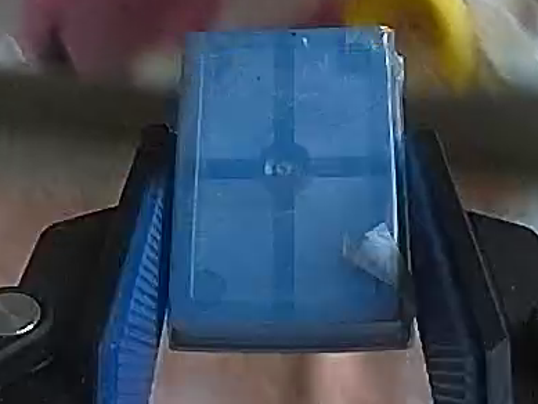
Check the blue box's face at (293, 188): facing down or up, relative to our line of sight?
up

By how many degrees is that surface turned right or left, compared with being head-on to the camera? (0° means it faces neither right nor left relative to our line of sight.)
left by 4 degrees

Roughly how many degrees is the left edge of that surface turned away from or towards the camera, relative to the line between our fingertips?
away by 4 degrees

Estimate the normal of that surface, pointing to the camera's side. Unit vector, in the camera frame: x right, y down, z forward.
x=-0.08, y=-0.33, z=-0.94

